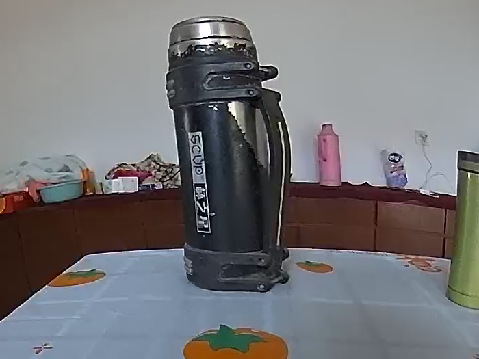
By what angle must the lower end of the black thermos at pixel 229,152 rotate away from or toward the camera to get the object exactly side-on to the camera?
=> 0 deg
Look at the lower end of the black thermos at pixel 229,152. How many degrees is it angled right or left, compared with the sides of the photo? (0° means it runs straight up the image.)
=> 7 deg right
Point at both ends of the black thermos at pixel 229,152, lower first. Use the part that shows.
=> 241,292 and 208,16
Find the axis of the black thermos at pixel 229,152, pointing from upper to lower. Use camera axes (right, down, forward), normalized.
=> (0.08, 1.00, 0.06)
